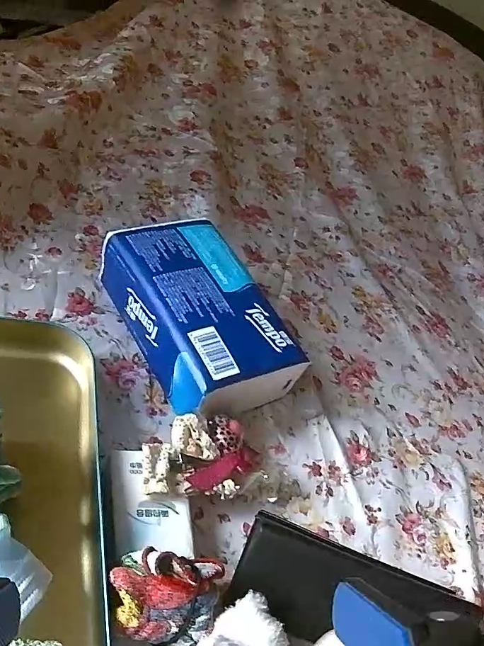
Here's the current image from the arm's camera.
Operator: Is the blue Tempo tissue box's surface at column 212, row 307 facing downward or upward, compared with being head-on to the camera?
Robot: up
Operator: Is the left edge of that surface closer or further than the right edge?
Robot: closer
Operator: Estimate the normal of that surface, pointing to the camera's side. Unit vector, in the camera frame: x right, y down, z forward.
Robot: [0.34, -0.62, -0.71]
